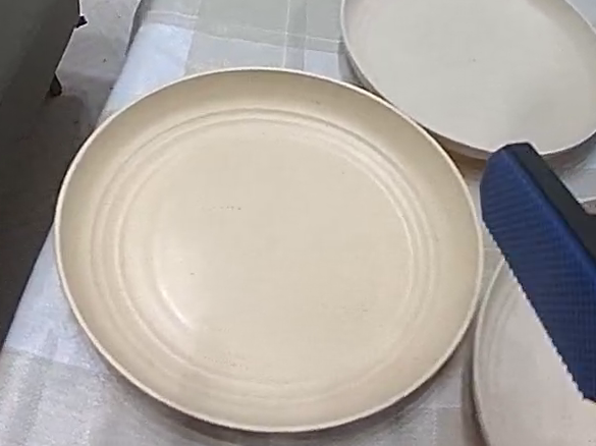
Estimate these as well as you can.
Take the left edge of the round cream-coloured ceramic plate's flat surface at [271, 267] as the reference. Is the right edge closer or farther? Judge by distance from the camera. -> farther
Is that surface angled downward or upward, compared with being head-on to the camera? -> up
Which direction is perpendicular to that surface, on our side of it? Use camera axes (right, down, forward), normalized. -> [0.17, -0.50, -0.85]
